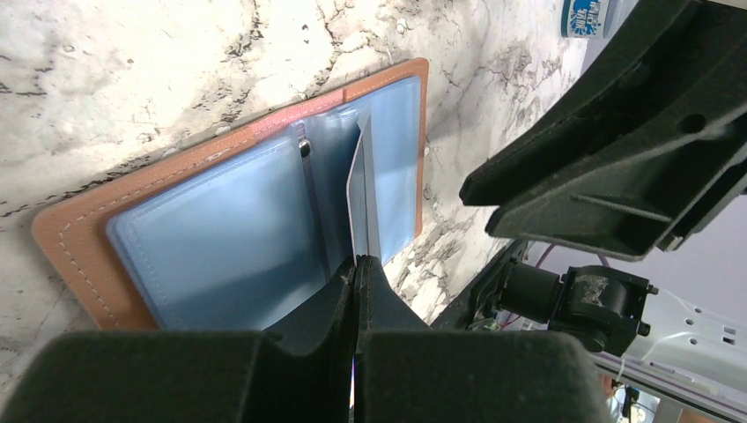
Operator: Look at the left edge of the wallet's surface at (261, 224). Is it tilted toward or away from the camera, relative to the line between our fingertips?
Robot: toward
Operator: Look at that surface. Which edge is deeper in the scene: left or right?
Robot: right
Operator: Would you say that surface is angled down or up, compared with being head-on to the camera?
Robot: down
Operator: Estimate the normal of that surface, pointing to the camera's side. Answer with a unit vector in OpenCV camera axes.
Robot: (0.82, 0.24, -0.52)
